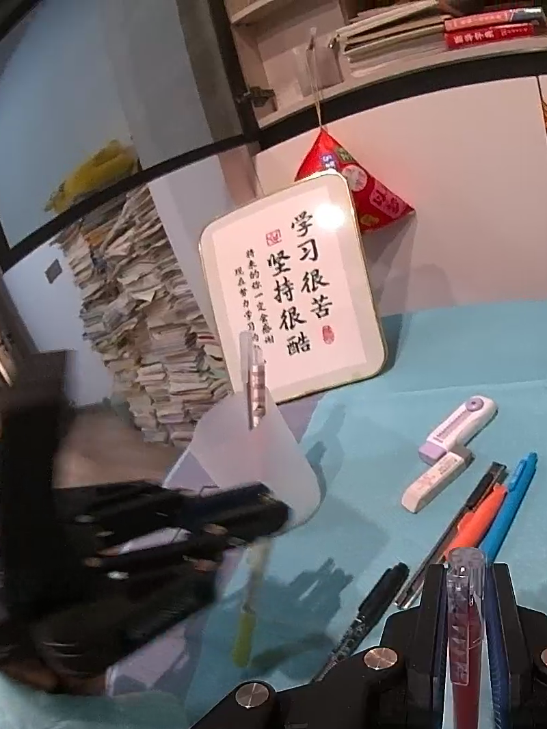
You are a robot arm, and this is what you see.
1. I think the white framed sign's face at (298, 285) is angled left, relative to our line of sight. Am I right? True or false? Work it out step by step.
Normal (right, down, forward): (-0.41, 0.11, -0.90)
Result: True
